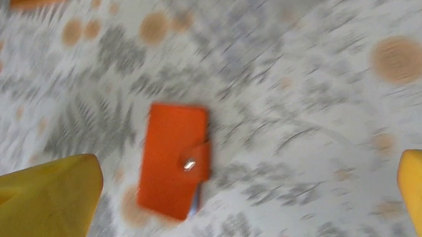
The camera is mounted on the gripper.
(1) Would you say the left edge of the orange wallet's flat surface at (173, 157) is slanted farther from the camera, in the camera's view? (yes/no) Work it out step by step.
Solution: Normal (right, down, forward): (-0.52, -0.09, -0.85)
Result: Yes.
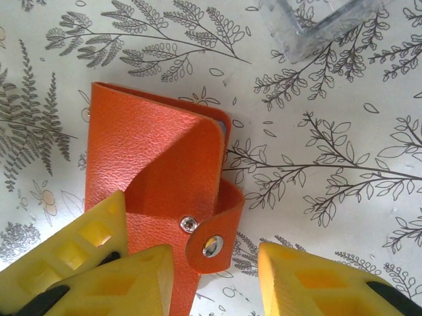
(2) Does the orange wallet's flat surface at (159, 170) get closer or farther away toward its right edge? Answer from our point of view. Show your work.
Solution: Normal (right, down, forward): (-0.41, 0.23, -0.88)
Result: Closer.
